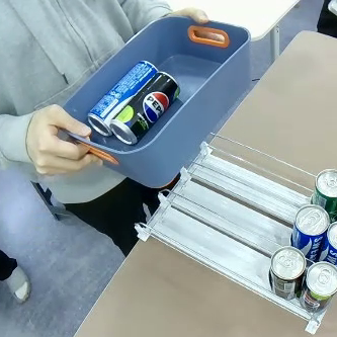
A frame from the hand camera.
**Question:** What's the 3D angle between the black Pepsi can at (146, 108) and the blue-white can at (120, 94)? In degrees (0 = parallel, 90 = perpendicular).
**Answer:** 3 degrees.

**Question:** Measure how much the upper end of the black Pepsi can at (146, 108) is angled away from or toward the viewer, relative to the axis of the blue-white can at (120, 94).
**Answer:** 3 degrees away.

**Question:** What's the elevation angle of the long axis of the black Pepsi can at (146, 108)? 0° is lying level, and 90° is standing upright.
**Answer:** 1 degree.

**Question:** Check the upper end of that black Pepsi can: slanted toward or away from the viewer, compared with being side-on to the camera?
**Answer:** Away.

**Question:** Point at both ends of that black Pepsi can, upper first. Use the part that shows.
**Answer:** (174, 79) and (118, 138)

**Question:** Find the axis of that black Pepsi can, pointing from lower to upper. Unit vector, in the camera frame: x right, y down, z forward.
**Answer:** x=0.60, y=-0.73, z=0.34

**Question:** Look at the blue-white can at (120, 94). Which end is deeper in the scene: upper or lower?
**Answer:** Upper.

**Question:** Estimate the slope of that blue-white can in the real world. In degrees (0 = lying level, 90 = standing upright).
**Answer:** 4 degrees.

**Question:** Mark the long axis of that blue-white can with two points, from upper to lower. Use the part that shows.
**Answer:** (151, 63) and (91, 126)

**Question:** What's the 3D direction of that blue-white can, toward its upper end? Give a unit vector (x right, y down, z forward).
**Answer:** x=0.60, y=-0.75, z=0.29

